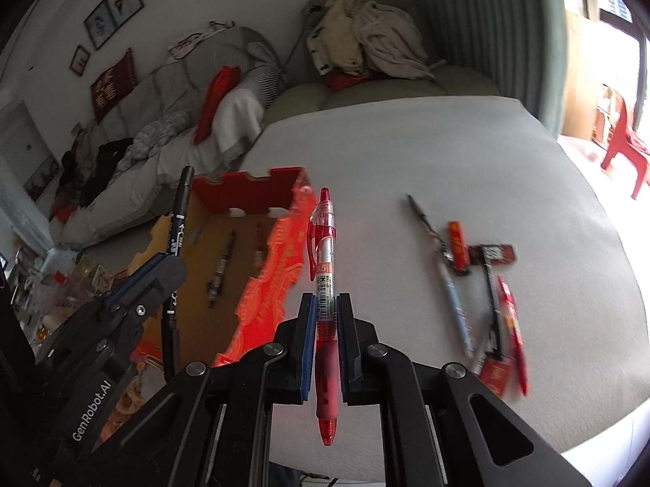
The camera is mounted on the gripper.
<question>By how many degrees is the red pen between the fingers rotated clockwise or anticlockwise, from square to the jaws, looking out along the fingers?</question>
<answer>anticlockwise by 4°</answer>
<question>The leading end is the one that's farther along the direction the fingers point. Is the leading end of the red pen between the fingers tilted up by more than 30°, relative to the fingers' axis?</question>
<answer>yes</answer>
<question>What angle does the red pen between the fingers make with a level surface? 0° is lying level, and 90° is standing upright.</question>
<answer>15°</answer>
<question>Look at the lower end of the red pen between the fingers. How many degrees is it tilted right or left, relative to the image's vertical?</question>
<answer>right by 3°</answer>
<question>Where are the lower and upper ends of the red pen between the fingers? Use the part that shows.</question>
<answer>column 332, row 445 and column 320, row 188</answer>
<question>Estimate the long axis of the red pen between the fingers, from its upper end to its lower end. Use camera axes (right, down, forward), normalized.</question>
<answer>x=0.04, y=0.92, z=-0.38</answer>
